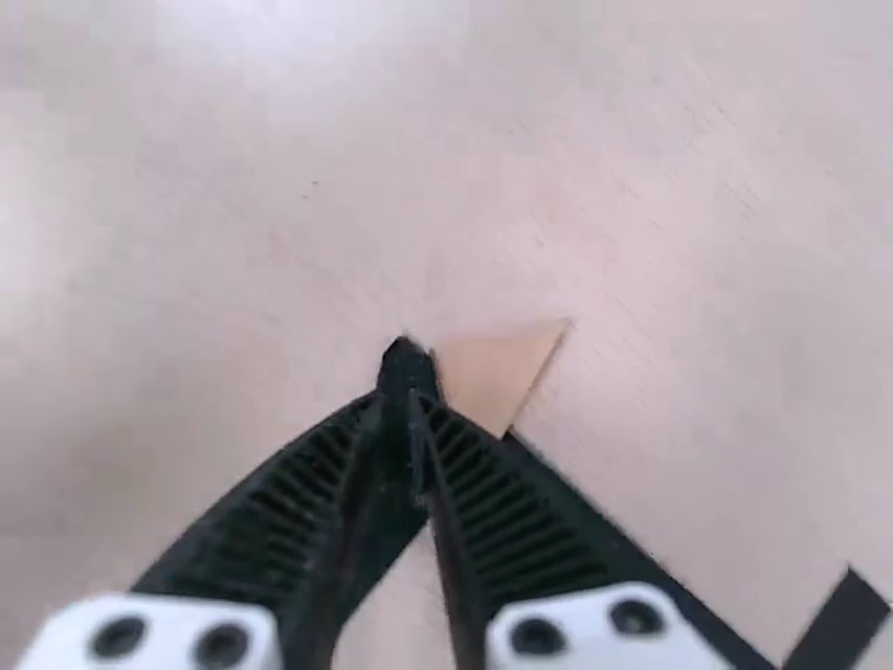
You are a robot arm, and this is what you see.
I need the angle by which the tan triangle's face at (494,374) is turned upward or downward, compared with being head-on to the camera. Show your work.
Normal (right, down, forward): x=0.17, y=-0.06, z=-0.98
Result: 0 deg
